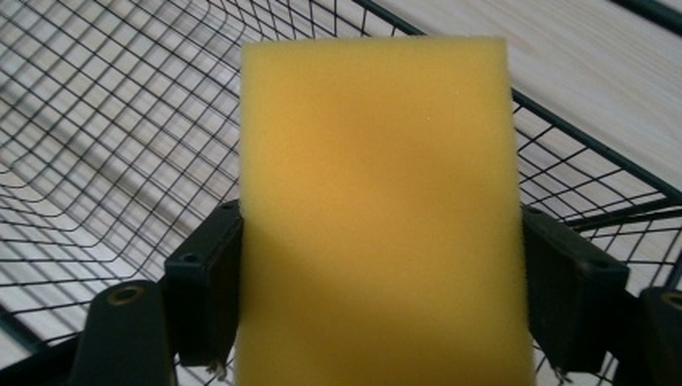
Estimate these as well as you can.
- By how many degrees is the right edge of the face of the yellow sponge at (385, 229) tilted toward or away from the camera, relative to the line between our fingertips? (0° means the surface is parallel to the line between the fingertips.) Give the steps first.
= Normal (right, down, forward): [0.01, -0.08, -1.00]
Line between the fingertips: [1.00, 0.01, 0.01]
Result: 0 deg
